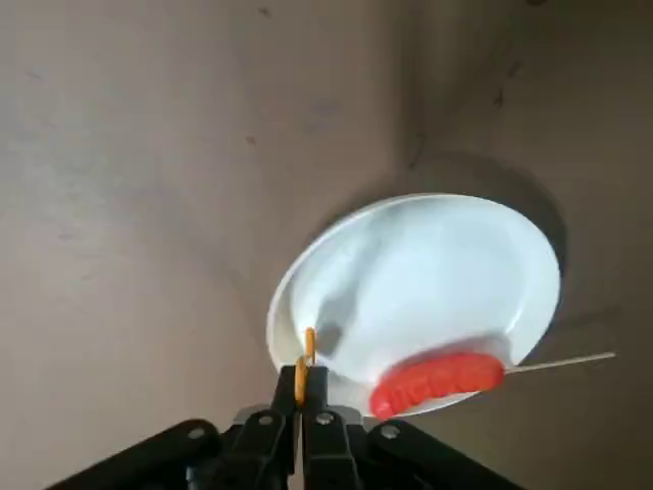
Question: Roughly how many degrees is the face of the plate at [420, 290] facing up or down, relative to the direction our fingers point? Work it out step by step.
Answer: Normal (right, down, forward): (0.07, 0.55, -0.84)
Fingers: (0.01, -0.11, 0.99)
Result: 27 degrees down.

